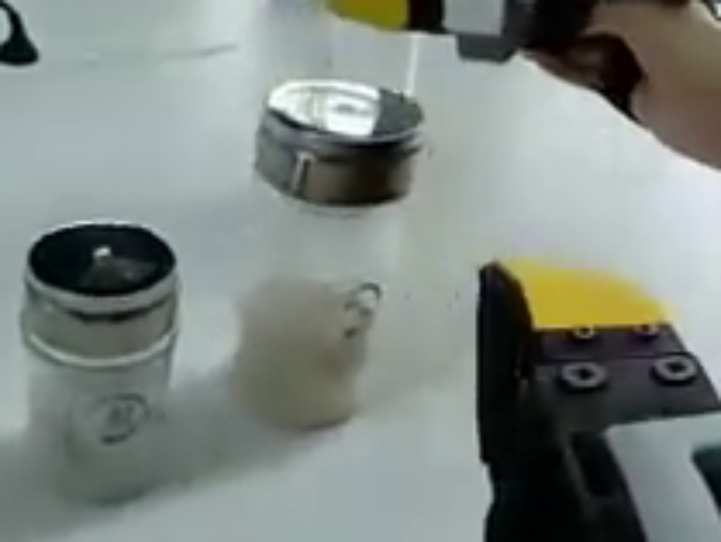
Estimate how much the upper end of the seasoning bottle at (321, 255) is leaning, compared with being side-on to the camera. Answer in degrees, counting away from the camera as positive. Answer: -31
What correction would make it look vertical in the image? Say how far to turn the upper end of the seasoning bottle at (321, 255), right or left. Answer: Turn it left by 11 deg.
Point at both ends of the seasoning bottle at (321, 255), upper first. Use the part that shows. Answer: (349, 81) and (282, 426)
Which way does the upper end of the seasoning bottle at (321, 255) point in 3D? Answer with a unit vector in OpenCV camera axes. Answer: [0.16, -0.85, -0.50]
